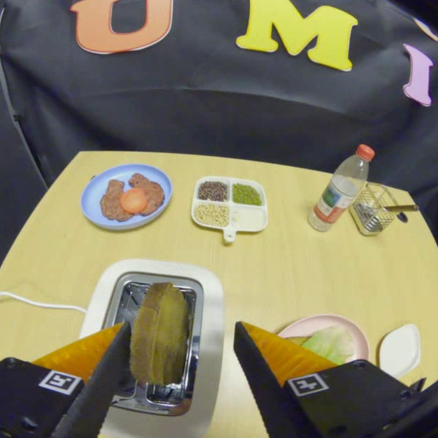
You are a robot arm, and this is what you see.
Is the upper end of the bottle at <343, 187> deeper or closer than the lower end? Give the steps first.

Ends: upper <367, 145>; lower <315, 228>
Axis, lower to upper (right, down, forward): x=0.21, y=-0.71, z=-0.67
Result: closer

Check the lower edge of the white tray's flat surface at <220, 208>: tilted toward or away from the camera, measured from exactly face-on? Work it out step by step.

Normal (right, down, forward): x=0.15, y=-0.61, z=-0.78
Result: toward

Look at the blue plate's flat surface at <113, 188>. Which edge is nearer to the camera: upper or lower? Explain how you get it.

Normal (right, down, forward): x=0.13, y=-0.62, z=-0.77
Result: lower

